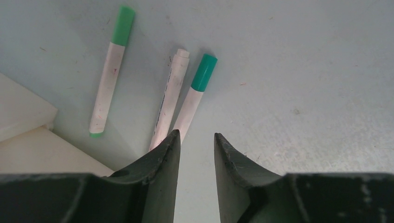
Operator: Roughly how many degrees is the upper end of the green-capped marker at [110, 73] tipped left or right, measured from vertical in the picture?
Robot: 15 degrees right
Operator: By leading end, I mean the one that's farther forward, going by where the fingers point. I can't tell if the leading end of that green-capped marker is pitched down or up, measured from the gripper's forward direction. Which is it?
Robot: Up
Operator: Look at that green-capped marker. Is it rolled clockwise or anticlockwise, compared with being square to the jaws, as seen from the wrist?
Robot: Clockwise
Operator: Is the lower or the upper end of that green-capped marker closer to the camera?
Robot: The upper end
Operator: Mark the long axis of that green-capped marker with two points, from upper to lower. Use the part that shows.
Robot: [128, 6] and [93, 137]
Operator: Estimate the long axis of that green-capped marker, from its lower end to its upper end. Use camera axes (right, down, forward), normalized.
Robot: x=0.38, y=-0.87, z=-0.31
